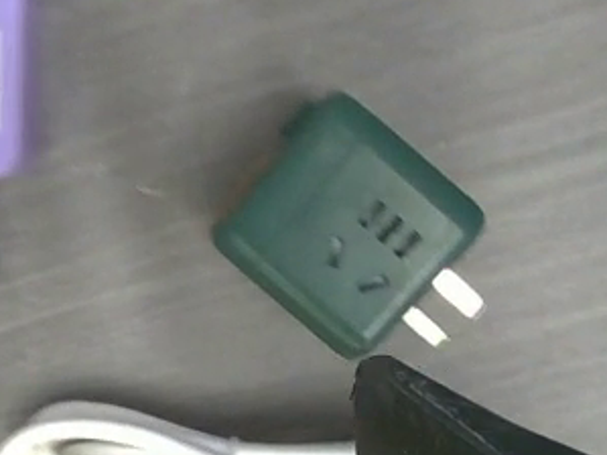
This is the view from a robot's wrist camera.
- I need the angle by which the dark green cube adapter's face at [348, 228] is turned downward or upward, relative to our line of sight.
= Down by 5°.
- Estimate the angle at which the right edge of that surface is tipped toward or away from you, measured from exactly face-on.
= Away by 8°.
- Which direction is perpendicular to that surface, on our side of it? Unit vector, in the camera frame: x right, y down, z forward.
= [0.09, 0.08, -0.99]
